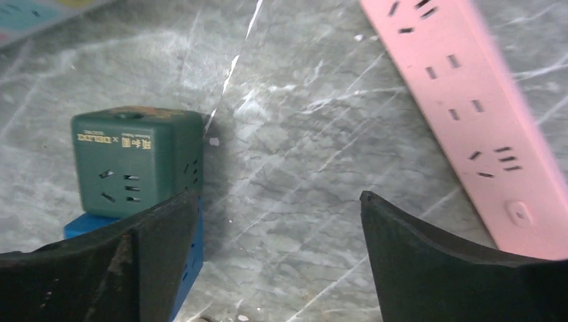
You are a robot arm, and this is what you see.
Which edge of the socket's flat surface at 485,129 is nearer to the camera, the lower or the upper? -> the upper edge
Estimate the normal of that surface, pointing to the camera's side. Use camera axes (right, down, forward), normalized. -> [-0.61, 0.47, -0.64]
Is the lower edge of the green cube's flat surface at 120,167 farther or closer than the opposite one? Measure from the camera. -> farther
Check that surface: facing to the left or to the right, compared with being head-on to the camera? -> to the left
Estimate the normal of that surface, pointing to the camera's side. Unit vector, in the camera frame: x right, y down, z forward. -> [-0.09, 0.24, -0.97]
